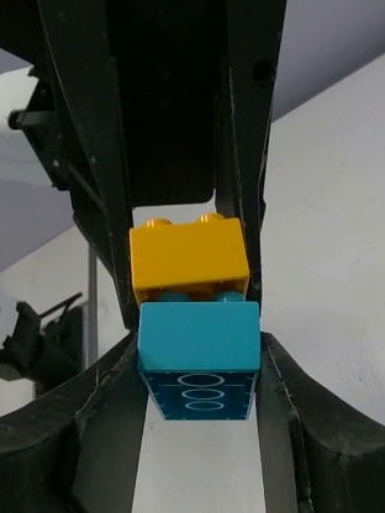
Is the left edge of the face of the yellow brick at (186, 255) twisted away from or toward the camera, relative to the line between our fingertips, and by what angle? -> 0°.
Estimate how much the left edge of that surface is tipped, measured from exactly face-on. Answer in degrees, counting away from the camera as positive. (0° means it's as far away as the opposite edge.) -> 5
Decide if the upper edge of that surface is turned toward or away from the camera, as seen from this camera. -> Away from the camera.
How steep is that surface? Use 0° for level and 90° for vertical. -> 32°.
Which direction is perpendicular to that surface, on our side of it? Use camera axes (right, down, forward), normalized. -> (-0.07, -0.44, -0.90)
